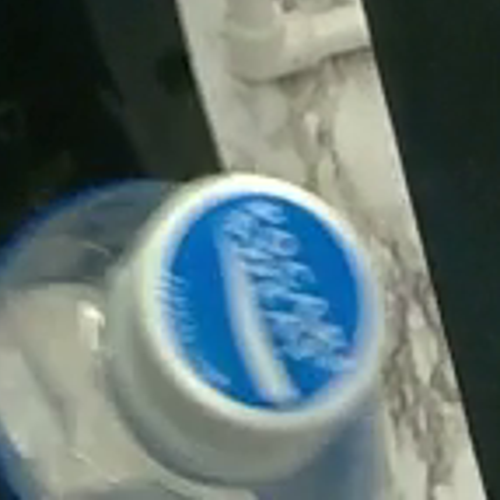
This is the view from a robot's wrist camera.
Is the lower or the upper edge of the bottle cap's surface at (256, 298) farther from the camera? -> Upper
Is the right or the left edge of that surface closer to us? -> Left
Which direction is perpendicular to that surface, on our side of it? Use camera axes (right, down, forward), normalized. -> (0.21, -0.20, -0.96)
